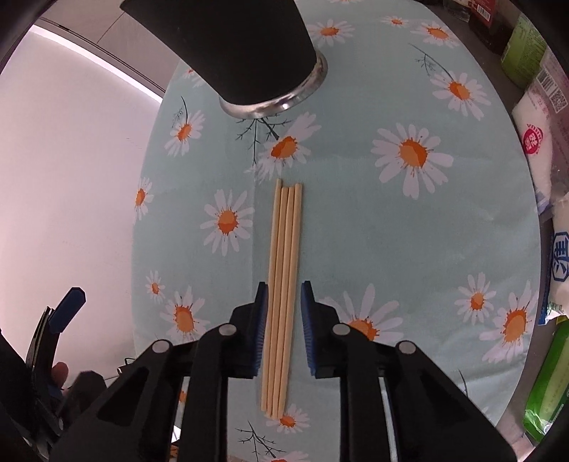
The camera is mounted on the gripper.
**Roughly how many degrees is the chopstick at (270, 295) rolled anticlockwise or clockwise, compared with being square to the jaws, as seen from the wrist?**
4° clockwise.

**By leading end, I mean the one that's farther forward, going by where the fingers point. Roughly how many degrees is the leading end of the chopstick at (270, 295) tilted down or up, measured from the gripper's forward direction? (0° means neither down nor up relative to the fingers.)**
69° up.

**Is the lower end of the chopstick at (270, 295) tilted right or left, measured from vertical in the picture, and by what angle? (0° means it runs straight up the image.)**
4° left.

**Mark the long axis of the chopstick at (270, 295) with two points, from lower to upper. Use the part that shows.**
(263, 411) and (279, 178)

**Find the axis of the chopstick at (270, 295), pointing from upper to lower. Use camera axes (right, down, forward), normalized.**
(-0.07, 0.99, -0.12)

